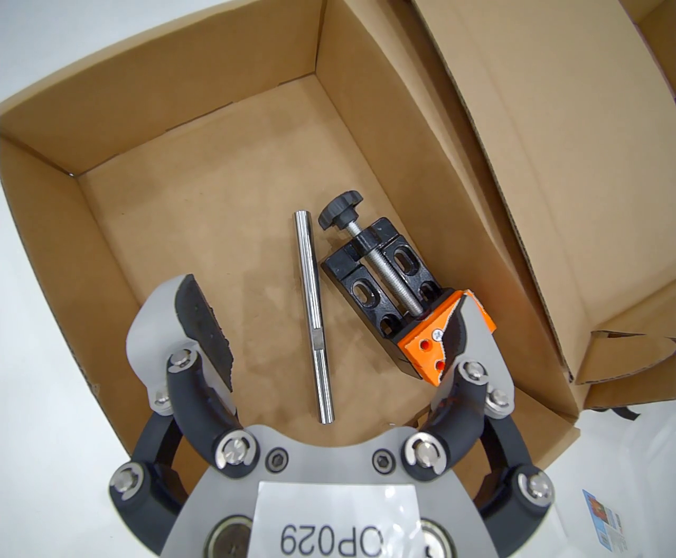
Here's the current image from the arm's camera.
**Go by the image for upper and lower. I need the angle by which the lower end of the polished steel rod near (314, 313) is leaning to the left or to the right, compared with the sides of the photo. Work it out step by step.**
Ends: lower (328, 424); upper (301, 210)
Result: right by 7°

